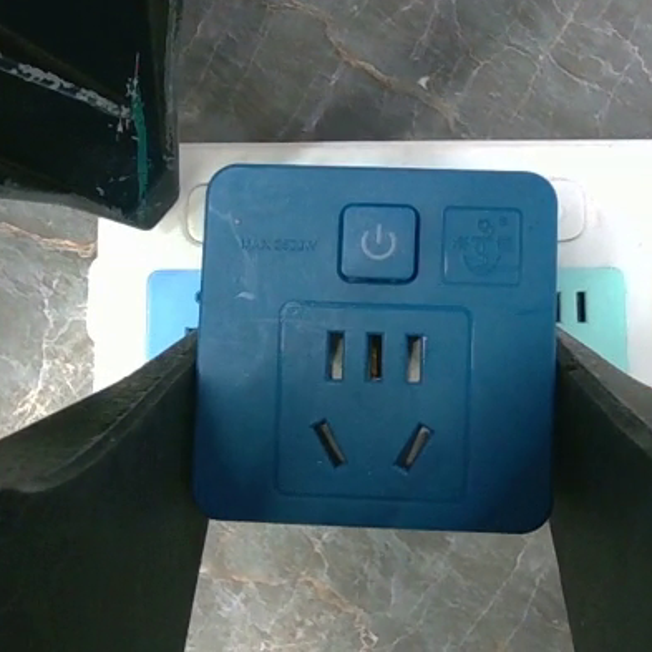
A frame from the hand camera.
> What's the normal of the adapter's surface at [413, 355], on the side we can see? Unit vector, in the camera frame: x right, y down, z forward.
x=-0.09, y=-0.02, z=-1.00
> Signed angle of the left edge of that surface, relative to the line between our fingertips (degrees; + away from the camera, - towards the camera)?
0
